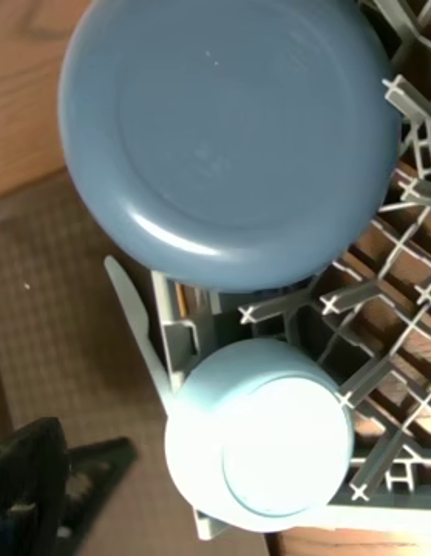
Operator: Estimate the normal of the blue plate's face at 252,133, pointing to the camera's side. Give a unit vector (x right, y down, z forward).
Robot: x=-0.08, y=0.10, z=-0.99
